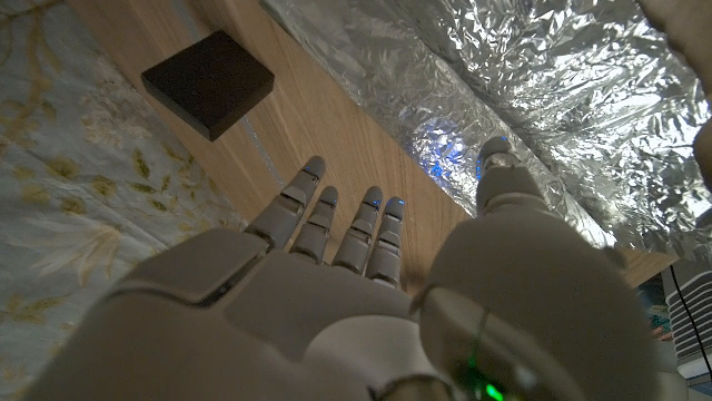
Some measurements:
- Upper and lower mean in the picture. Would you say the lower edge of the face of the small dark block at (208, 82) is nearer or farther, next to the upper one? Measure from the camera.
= nearer
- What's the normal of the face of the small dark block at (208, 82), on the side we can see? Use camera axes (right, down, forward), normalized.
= (0.39, -0.40, -0.83)
